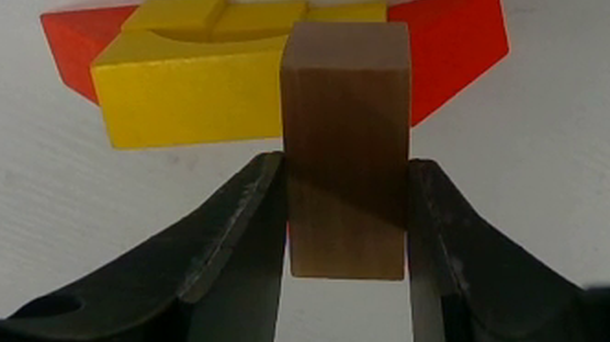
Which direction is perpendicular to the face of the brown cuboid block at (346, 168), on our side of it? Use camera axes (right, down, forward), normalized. x=-0.12, y=0.53, z=-0.84
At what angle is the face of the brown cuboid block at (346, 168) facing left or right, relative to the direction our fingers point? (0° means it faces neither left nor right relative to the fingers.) left by 2°
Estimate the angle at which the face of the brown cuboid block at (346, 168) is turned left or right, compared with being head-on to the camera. left by 5°
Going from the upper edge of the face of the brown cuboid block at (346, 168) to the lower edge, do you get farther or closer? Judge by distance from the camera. farther
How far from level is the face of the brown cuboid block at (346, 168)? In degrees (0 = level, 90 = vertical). 2°
